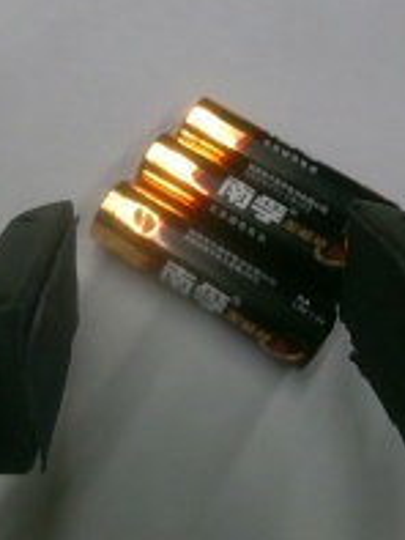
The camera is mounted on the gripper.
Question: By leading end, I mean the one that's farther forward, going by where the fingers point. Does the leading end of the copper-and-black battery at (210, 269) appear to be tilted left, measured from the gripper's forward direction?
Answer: Yes.

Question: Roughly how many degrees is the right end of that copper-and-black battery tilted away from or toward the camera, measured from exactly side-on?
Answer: Toward the camera by 6 degrees.

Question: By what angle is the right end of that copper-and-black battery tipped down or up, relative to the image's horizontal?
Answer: Down by 33 degrees.

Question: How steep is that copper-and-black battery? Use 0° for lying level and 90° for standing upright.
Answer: 2 degrees.

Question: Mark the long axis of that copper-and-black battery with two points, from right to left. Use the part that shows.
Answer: (322, 341) and (104, 200)

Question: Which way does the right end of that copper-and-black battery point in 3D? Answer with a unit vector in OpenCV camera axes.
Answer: (0.84, 0.54, -0.11)

